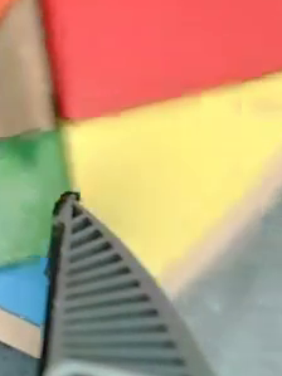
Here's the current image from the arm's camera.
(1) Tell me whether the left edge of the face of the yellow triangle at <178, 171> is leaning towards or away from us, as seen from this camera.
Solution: towards
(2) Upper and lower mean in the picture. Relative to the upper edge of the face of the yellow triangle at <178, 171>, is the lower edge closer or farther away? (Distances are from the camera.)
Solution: farther away
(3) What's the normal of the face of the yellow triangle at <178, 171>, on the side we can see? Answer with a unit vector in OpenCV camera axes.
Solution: (0.40, 0.46, -0.79)
